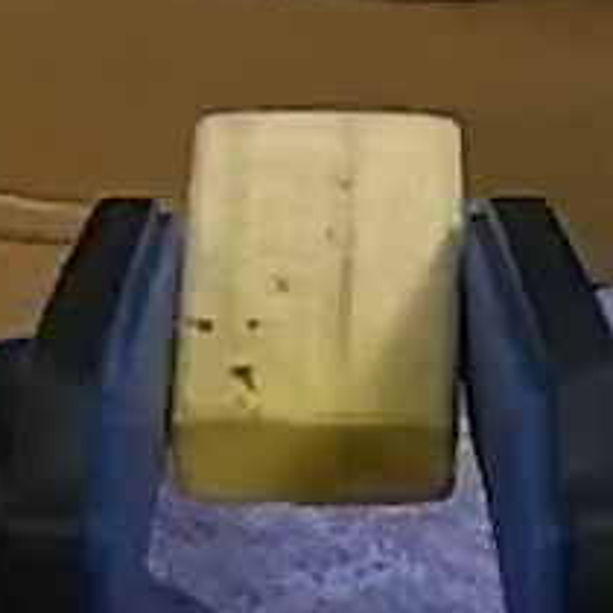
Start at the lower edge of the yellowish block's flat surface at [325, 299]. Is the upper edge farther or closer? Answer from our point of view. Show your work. Normal (right, down, forward): x=-0.03, y=-0.51, z=-0.86
Result: farther
